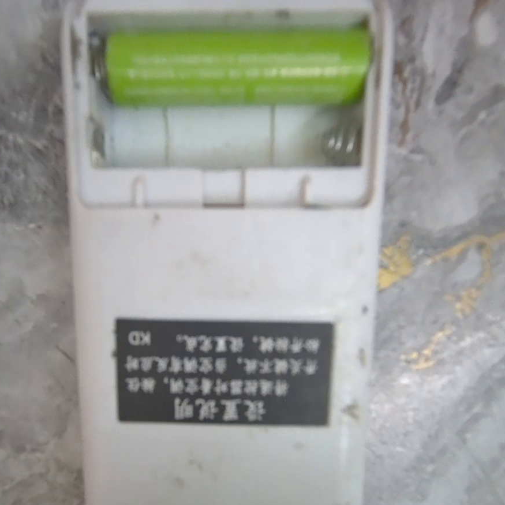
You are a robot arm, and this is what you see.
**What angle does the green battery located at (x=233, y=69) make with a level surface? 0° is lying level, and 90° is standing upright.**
3 deg

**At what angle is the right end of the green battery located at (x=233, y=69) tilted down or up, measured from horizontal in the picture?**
0 deg

